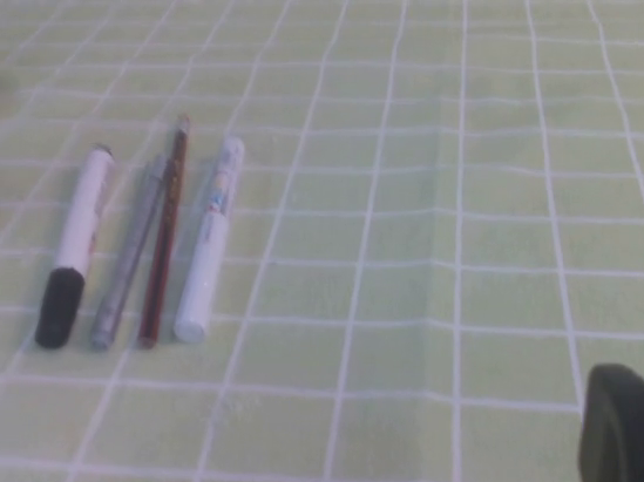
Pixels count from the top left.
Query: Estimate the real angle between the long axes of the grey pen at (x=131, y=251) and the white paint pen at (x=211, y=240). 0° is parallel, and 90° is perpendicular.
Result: 4°.
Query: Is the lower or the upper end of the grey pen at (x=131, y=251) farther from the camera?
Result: Upper.
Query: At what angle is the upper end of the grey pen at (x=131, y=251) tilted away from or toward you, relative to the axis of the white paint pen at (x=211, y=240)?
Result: 4° away.
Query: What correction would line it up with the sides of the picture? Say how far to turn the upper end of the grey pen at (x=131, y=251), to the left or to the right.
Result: Turn it 19° left.
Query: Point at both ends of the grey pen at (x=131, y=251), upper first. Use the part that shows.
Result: (x=164, y=155) and (x=98, y=348)
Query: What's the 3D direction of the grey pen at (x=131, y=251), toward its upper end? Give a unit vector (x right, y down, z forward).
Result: [0.03, -0.63, 0.78]
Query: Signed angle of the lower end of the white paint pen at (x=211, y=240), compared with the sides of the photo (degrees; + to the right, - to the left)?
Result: -13
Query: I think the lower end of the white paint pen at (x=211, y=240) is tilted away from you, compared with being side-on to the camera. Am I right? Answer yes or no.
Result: No.
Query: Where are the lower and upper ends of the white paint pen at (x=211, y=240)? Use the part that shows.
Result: (x=187, y=342) and (x=235, y=137)
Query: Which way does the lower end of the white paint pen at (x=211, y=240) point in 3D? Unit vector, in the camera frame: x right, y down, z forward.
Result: [-0.06, 0.68, -0.73]
